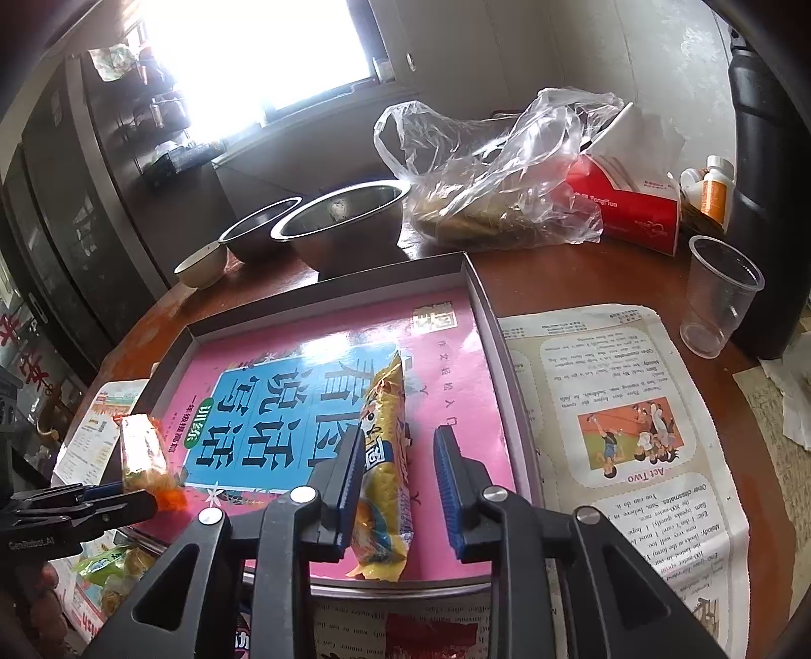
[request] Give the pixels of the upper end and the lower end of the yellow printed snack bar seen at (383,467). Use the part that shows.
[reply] (385,352) and (384,580)
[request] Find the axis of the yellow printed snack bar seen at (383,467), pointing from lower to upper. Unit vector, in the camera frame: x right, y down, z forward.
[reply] [-0.03, -0.62, 0.78]
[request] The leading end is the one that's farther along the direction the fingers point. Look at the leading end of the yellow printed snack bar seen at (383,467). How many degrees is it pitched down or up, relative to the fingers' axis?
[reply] Up by 28 deg.
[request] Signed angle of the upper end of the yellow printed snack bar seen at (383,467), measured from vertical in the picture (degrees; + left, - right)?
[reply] 0
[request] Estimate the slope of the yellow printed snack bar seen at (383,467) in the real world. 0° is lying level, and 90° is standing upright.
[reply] 0 deg.
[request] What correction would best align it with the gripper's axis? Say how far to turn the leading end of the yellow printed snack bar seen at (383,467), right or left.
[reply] Turn it right by 2 deg.
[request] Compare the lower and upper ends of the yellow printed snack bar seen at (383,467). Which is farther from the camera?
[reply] Upper.
